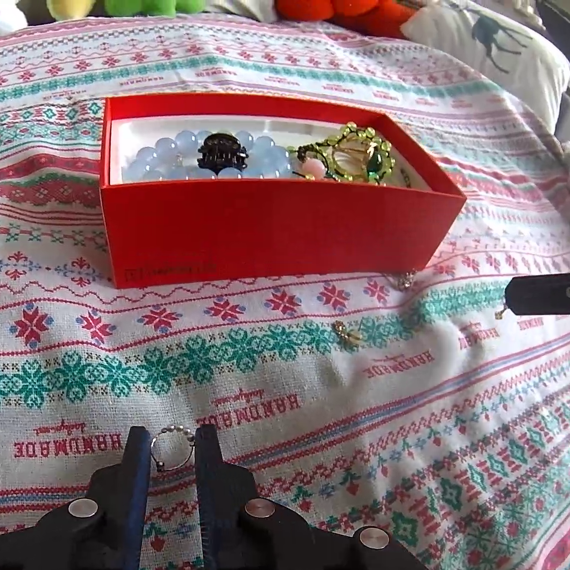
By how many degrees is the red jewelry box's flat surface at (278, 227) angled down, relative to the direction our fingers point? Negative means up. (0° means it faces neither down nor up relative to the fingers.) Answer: 42
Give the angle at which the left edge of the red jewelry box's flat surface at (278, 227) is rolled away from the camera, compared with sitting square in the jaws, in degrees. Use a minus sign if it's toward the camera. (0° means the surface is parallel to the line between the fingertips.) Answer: -7
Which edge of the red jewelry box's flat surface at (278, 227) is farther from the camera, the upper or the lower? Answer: lower
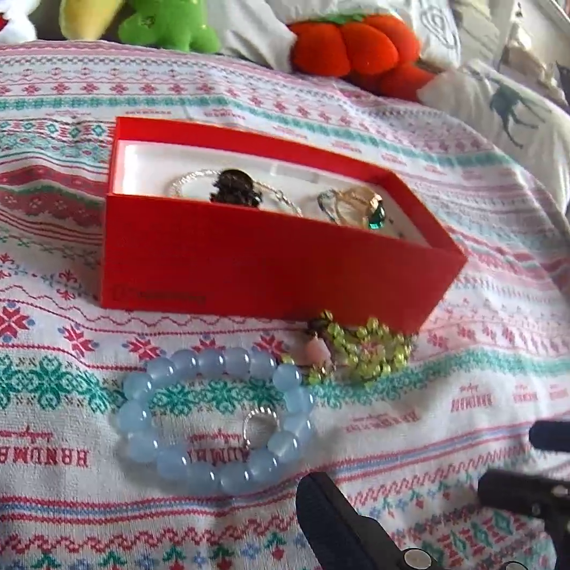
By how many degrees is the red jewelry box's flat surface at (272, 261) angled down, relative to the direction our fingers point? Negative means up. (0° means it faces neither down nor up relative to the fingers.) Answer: 37
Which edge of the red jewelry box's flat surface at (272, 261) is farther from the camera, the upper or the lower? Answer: lower
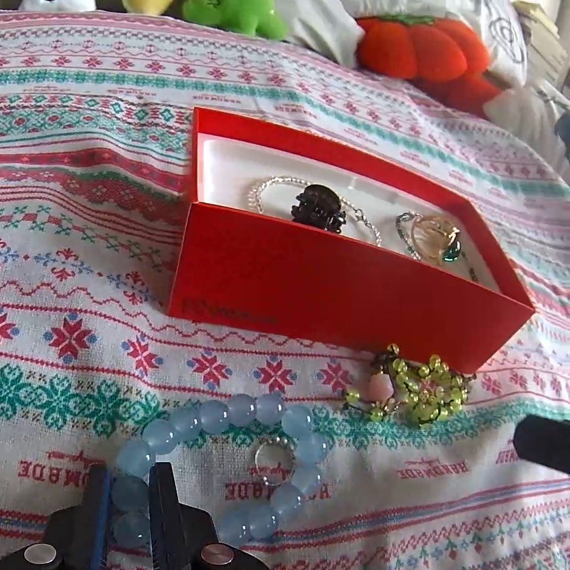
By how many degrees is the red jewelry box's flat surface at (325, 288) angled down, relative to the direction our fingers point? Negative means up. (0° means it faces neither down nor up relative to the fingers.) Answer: 41
